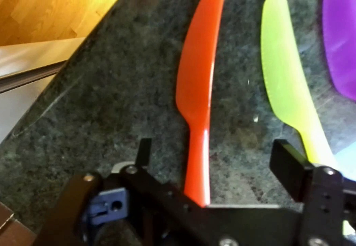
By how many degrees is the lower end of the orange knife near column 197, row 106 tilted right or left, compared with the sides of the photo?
0°.
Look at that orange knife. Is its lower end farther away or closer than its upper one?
Farther away.
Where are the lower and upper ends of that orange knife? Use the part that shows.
column 196, row 206 and column 198, row 0
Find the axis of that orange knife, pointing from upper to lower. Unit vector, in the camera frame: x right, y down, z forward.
x=0.02, y=0.95, z=0.32
